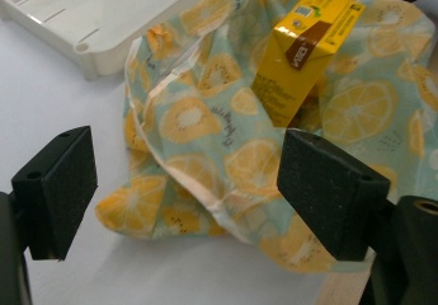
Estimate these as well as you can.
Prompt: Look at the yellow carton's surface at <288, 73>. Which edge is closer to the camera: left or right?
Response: right

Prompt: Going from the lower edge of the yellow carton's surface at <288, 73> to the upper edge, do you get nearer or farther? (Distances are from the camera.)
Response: nearer

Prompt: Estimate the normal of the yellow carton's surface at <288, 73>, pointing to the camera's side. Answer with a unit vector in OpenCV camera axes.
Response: (-0.49, 0.68, -0.55)

